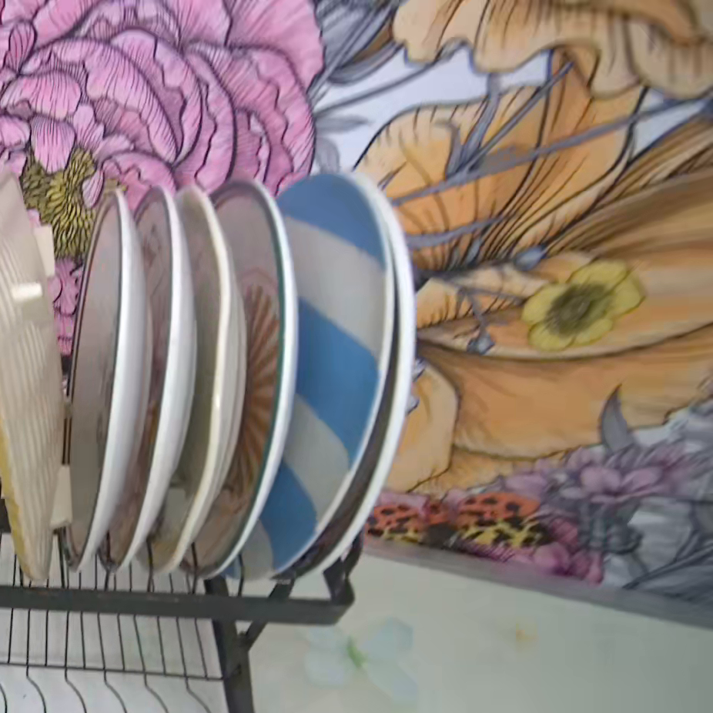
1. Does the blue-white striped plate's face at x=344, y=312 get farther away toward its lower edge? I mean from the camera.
No
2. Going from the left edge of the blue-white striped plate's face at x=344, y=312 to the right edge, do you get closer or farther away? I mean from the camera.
Closer
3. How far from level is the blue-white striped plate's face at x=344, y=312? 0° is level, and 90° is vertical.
74°
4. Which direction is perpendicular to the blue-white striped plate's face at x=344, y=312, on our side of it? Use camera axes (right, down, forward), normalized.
(-0.74, -0.20, -0.64)
